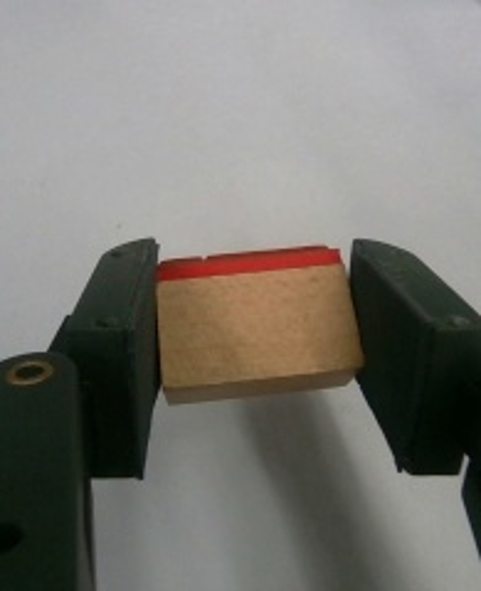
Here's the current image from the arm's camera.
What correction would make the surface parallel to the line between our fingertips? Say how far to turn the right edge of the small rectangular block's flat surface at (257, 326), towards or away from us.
turn it 2° away from us
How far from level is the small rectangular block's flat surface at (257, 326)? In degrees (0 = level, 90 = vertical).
5°
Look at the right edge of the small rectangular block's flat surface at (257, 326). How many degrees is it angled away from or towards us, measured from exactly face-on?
3° away
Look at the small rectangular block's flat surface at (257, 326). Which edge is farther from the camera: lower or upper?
upper
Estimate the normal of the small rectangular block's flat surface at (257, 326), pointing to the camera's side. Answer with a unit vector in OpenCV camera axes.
[0.02, -0.34, -0.94]
